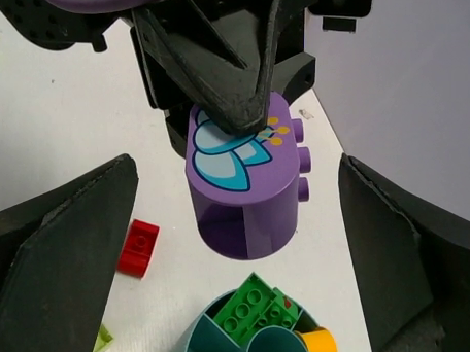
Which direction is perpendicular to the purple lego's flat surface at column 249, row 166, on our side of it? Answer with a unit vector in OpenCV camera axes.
(-0.09, -0.64, -0.76)
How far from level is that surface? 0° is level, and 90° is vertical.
27°
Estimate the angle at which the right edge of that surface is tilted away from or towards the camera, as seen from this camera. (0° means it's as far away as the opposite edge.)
Towards the camera by 4°
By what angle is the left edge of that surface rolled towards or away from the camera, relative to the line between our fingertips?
Away from the camera by 3°
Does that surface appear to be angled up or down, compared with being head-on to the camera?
Up
